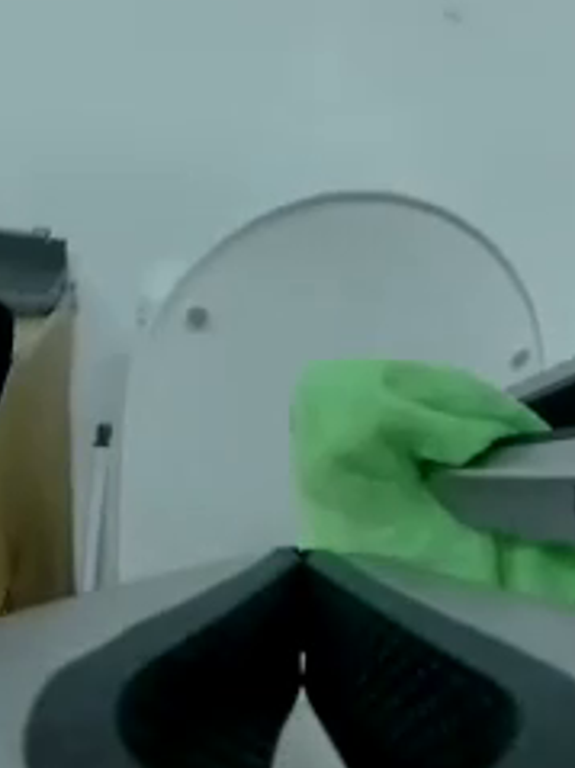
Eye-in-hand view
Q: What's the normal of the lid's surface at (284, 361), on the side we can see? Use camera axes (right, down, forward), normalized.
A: (0.19, 0.36, -0.92)
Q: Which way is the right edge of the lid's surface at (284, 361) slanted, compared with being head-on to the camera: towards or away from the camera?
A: Away from the camera.
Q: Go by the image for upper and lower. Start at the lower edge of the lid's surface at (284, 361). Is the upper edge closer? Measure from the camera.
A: Yes.
